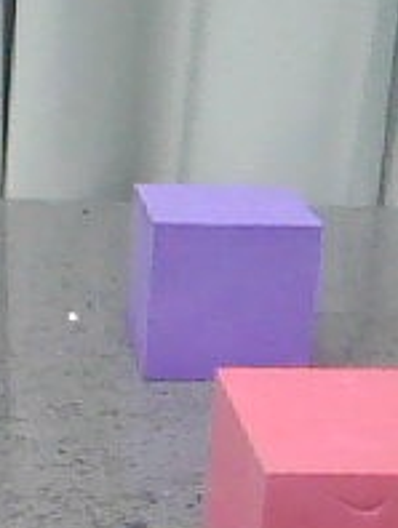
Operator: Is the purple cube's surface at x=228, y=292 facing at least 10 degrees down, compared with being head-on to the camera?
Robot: Yep.
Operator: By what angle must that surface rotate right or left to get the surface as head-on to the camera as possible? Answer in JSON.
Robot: {"turn": "left", "degrees": 10}
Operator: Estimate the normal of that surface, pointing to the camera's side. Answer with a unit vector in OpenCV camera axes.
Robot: x=0.14, y=0.31, z=-0.94
